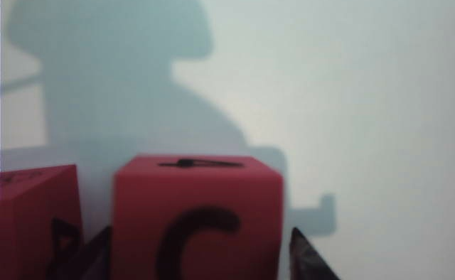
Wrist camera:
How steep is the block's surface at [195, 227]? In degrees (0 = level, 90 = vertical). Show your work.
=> Normal (right, down, forward): (0.09, 0.05, -0.99)
Up: (0.09, 0.14, -0.99)
Result: 5 deg
